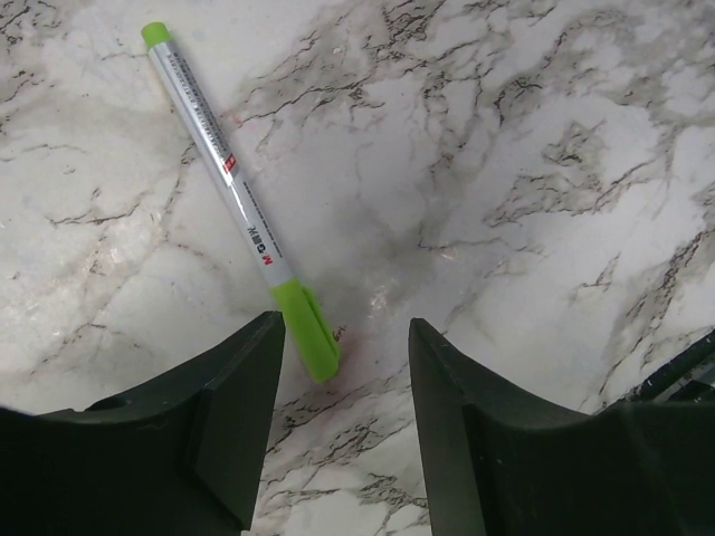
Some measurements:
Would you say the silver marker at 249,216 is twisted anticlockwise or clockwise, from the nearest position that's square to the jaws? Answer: anticlockwise
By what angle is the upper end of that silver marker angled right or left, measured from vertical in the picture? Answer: left by 28°
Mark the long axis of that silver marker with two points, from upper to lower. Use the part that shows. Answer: 146,24 and 334,375
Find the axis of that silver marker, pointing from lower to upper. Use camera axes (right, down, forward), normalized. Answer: (-0.45, -0.88, -0.13)
